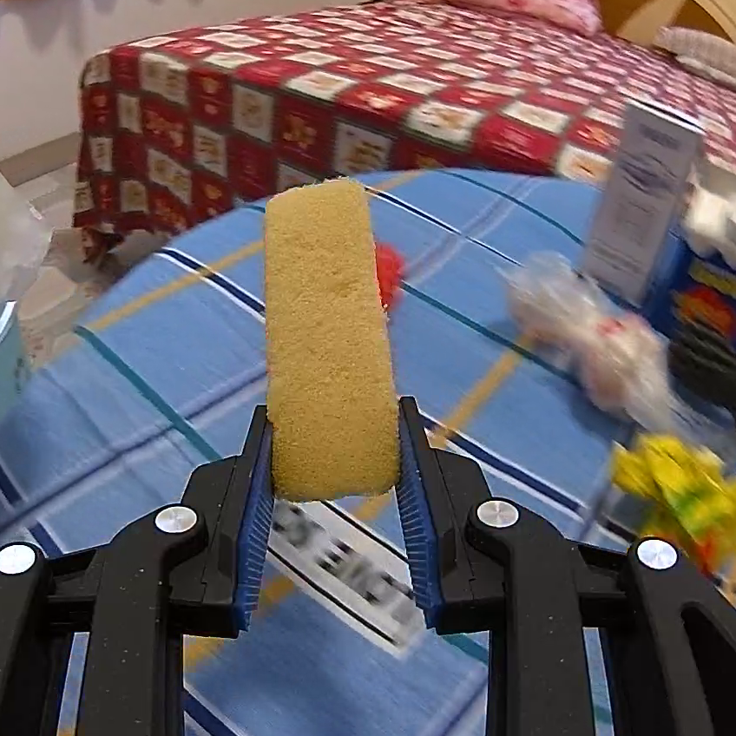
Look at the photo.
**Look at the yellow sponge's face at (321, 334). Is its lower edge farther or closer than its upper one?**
closer

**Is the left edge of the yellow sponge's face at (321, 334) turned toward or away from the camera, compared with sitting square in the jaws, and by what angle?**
5° away

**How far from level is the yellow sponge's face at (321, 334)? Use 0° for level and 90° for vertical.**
22°

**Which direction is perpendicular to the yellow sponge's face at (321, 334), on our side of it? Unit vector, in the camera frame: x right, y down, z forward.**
x=-0.02, y=-0.41, z=-0.91

